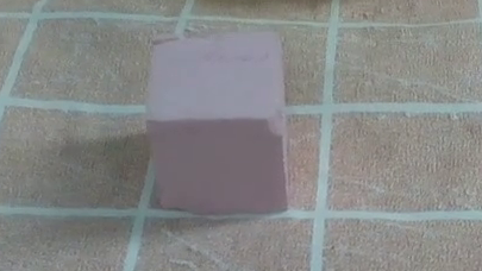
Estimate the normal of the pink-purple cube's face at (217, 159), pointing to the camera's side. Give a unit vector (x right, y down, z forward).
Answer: (-0.08, 0.69, -0.72)
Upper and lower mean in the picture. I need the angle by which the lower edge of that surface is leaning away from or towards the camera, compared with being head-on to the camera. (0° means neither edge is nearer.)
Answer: 45° away from the camera
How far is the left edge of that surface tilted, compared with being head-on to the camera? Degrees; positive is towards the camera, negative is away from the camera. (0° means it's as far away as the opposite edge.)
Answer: -7
